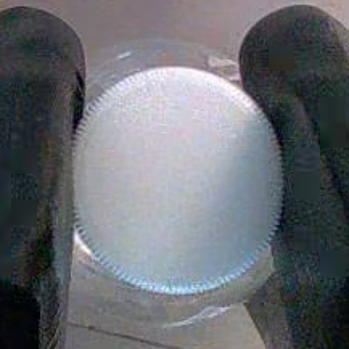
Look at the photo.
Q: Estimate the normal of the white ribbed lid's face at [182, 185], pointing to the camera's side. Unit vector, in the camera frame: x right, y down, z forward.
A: (0.04, 0.02, -1.00)
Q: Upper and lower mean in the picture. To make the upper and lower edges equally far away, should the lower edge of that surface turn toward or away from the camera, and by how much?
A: turn it 2° toward the camera
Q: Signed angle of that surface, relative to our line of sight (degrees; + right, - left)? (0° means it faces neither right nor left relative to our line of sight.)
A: 3
